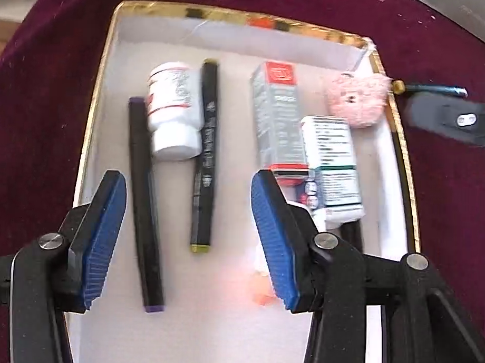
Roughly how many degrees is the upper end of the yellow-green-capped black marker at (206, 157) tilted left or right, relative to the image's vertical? right by 4°
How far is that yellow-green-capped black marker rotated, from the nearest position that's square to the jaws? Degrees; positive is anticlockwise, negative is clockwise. -7
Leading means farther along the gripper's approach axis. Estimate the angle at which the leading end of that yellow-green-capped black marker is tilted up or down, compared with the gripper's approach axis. up by 46°
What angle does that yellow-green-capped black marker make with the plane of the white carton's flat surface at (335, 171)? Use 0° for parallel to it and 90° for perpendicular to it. 1°
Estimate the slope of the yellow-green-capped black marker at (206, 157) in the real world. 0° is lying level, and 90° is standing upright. 0°
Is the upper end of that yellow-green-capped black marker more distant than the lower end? yes
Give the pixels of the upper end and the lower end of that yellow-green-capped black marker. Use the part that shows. (212, 60) and (199, 253)
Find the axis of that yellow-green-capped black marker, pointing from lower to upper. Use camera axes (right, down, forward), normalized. (0.02, -0.97, 0.26)
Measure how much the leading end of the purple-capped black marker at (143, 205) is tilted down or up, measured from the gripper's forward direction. up by 46°
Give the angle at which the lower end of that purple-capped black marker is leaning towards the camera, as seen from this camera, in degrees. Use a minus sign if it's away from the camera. 11
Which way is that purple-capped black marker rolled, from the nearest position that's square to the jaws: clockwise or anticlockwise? anticlockwise
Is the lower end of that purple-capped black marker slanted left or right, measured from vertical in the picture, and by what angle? right by 4°
